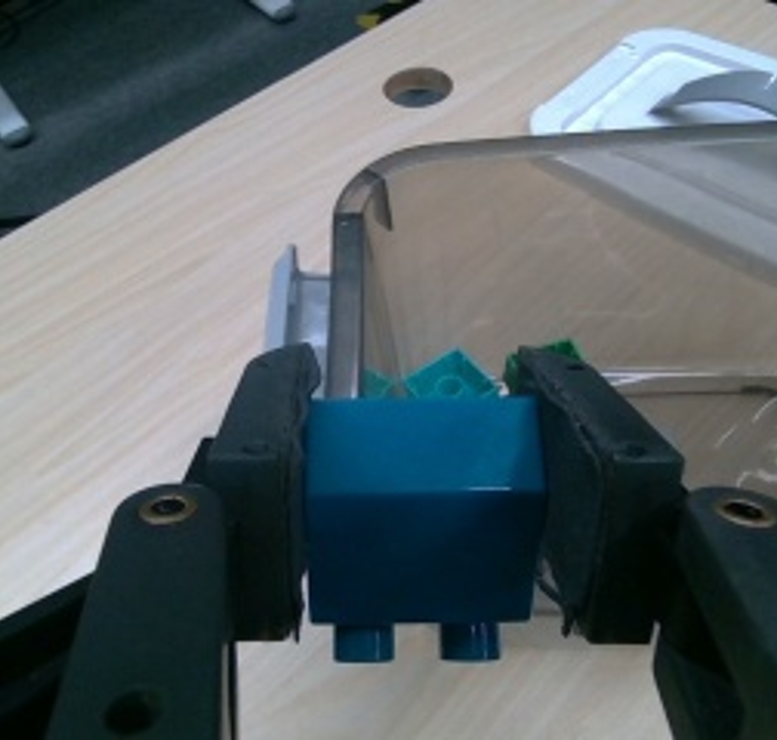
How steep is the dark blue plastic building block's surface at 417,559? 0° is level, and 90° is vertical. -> 56 deg.
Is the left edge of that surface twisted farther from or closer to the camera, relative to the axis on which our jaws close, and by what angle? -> Closer by 1 deg.
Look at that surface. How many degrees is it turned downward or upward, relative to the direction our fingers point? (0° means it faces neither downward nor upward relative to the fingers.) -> Down by 4 deg.
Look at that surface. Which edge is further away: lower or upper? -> Lower.
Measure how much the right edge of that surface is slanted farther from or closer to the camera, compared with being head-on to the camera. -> Farther by 6 deg.
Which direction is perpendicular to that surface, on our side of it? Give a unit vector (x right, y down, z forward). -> (0.06, 0.37, -0.93)
